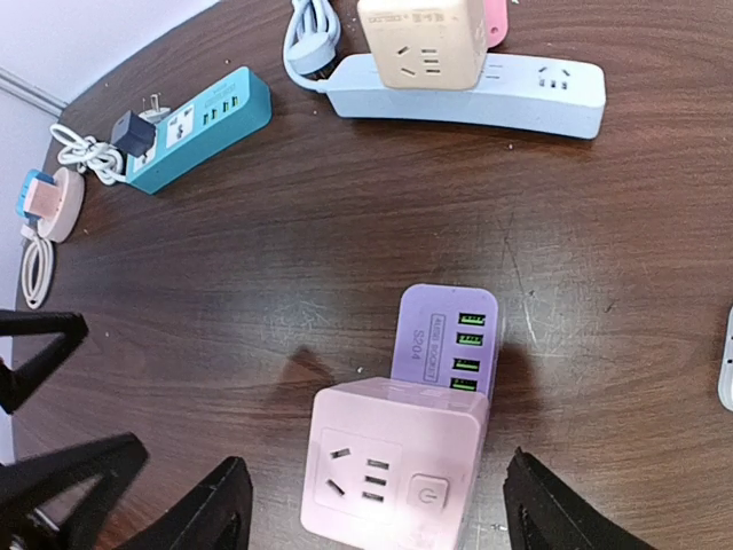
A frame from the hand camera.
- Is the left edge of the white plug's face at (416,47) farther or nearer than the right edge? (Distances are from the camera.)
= farther
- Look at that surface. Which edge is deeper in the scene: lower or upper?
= the lower edge
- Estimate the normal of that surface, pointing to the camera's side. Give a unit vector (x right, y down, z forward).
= [-0.35, 0.86, -0.36]
